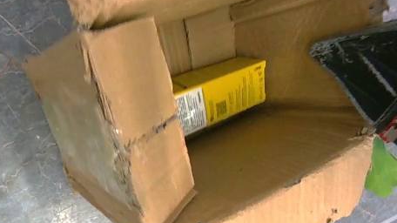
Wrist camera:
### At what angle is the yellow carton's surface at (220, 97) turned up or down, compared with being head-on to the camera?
15° down

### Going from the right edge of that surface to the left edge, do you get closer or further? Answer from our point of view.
closer

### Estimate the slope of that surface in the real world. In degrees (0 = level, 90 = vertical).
11°

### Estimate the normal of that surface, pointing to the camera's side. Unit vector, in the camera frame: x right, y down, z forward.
(0.58, 0.22, -0.78)

